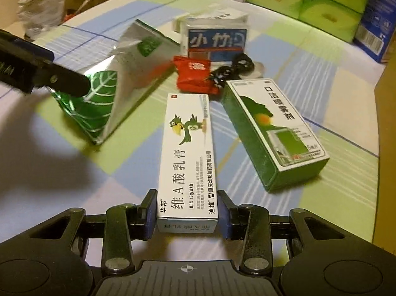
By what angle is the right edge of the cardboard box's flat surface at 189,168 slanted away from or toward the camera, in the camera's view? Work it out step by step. Normal (right, down, forward): [0.04, -0.65, -0.76]
Result: away by 1°
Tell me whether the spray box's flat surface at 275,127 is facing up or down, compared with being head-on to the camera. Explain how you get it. Normal (right, down, forward): [0.07, -0.63, -0.77]
Result: up
